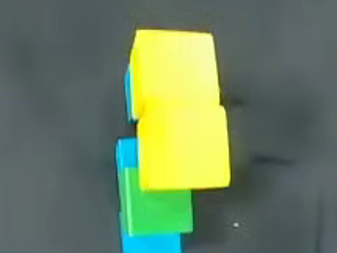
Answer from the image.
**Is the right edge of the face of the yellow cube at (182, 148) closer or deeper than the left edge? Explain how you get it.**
Normal (right, down, forward): x=0.18, y=-0.22, z=-0.96
Result: deeper

